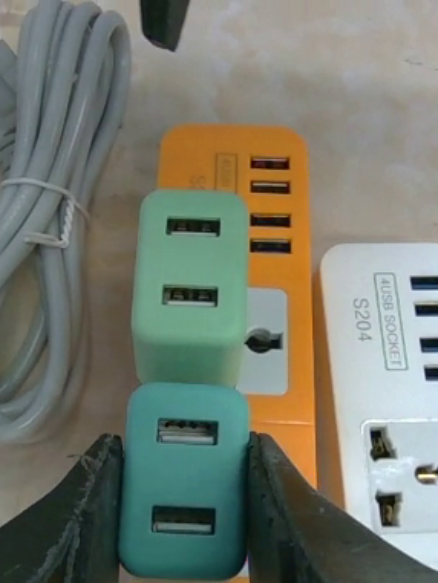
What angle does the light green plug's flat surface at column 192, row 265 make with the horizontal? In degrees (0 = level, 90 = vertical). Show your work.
Normal (right, down, forward): x=0.08, y=-0.45, z=-0.89
Up: x=0.06, y=-0.40, z=-0.91
Result: 3°
